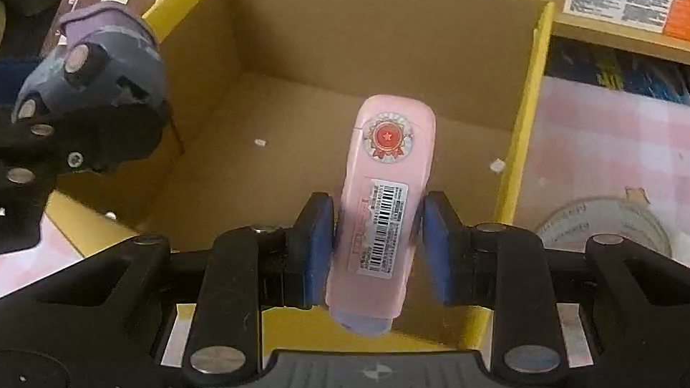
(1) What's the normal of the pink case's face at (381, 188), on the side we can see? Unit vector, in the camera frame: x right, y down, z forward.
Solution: x=-0.12, y=0.08, z=-0.99
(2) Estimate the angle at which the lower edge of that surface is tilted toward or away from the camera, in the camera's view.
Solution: 4° away.
